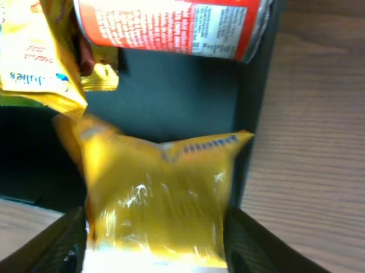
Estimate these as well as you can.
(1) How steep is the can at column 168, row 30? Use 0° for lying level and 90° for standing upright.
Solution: 0°
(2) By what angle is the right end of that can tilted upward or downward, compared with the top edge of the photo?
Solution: 2° down
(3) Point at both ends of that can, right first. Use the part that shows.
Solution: column 264, row 34 and column 75, row 27
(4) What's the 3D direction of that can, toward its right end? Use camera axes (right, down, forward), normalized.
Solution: [0.99, 0.11, -0.05]
